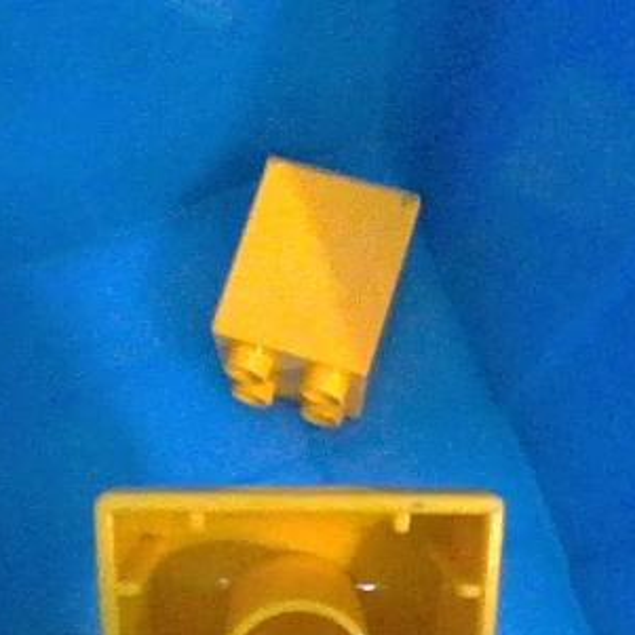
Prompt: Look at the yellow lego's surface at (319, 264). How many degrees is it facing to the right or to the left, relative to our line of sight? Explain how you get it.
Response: Normal (right, down, forward): (-0.07, -0.37, -0.93)
Result: to the left by 5 degrees

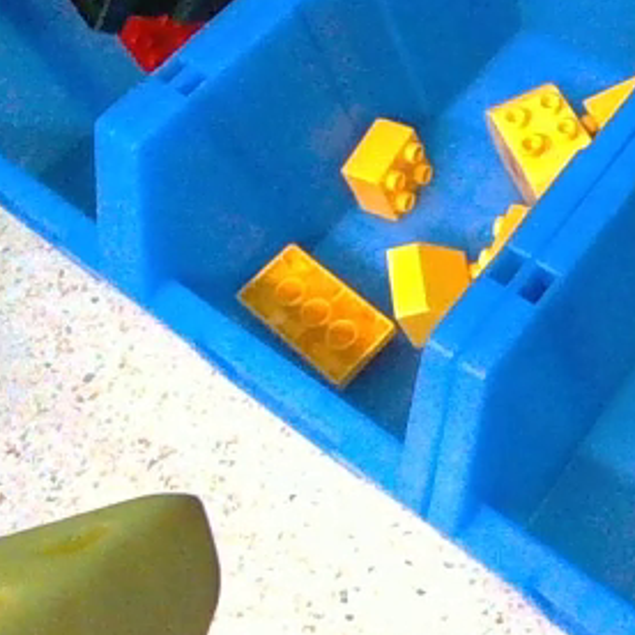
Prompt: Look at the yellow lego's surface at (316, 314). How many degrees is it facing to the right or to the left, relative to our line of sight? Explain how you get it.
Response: Normal (right, down, forward): (-0.33, -0.42, -0.85)
Result: to the left by 21 degrees

